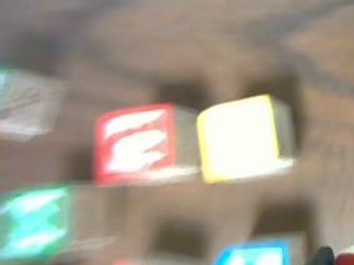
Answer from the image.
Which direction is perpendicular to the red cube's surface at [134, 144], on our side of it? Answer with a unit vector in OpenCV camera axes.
x=-0.53, y=-0.12, z=-0.84
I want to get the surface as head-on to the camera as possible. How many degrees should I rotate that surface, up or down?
turn it down by 7 deg
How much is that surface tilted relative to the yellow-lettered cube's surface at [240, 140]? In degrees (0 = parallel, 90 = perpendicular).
1 deg
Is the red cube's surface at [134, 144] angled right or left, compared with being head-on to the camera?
left
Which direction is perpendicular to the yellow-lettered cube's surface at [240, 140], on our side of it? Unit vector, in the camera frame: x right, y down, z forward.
x=-0.53, y=-0.11, z=-0.84
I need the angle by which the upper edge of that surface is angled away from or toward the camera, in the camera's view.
away by 5 deg
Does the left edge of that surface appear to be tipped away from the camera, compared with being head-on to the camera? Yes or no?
yes
